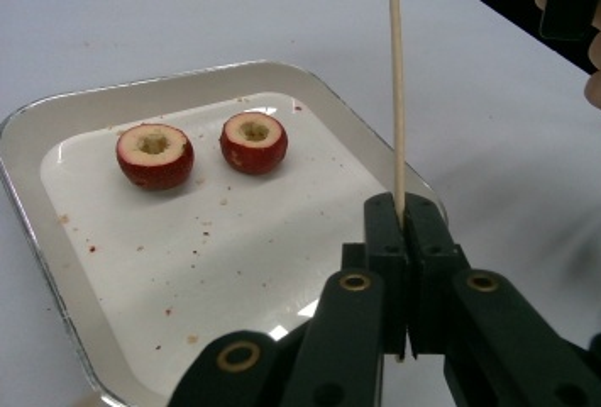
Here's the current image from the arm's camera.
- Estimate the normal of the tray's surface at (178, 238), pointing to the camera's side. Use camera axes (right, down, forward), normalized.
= [0.14, -0.61, -0.78]
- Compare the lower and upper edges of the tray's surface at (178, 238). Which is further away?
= Upper
